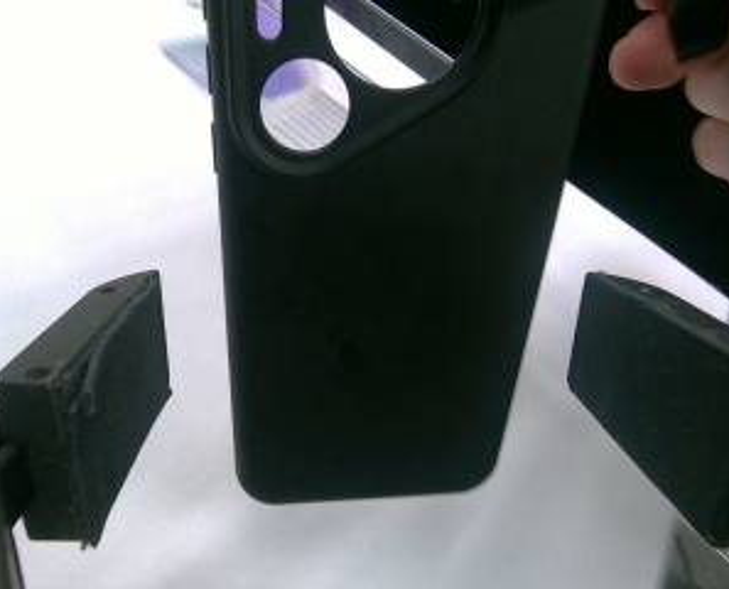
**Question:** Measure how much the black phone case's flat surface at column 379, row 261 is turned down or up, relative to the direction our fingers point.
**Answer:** Down by 8 deg.

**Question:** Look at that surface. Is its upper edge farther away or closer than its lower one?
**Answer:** Closer.

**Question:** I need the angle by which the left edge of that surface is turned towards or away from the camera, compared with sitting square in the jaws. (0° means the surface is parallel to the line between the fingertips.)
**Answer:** Towards the camera by 5 deg.

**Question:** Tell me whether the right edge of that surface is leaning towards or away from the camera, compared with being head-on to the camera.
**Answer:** Away from the camera.

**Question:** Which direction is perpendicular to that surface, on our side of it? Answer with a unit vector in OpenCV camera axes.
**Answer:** x=0.17, y=0.43, z=-0.89

